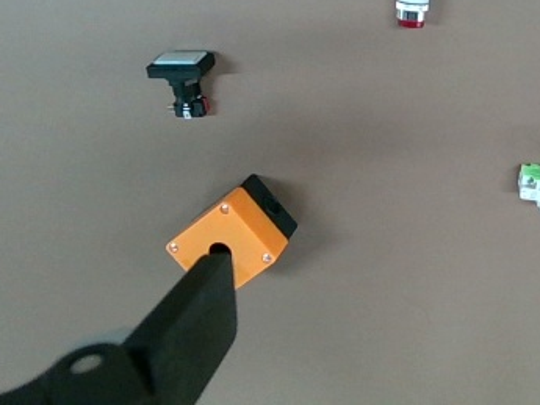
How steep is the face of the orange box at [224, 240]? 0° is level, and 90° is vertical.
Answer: 7 deg.
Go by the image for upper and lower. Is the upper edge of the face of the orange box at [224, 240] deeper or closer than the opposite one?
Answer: Closer.
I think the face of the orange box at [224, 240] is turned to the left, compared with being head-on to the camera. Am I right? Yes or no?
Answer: Yes.
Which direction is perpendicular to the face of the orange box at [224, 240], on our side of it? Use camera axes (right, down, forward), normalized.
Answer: (-0.30, 0.34, -0.89)
